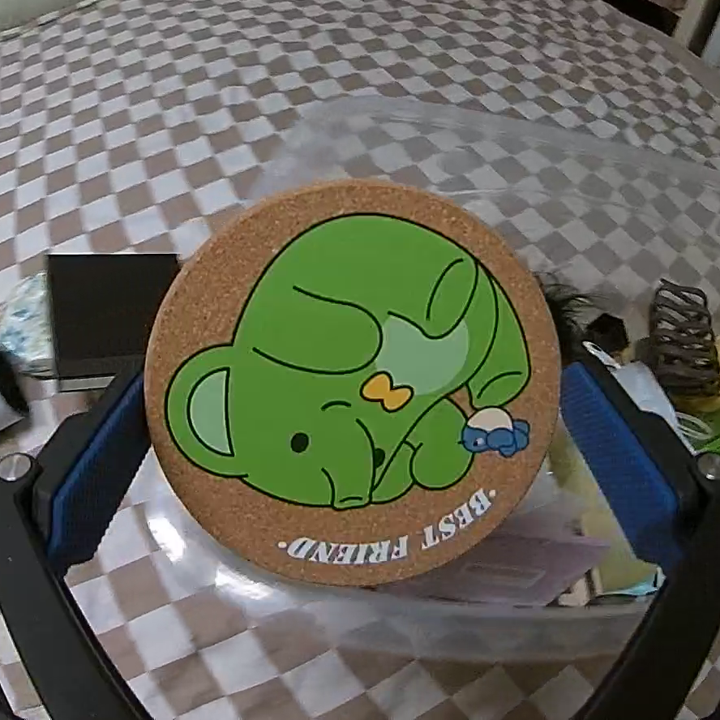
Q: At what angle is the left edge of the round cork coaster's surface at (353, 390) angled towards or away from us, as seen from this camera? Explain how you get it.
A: Normal (right, down, forward): x=0.15, y=0.14, z=-0.98
Result: 8 deg towards.
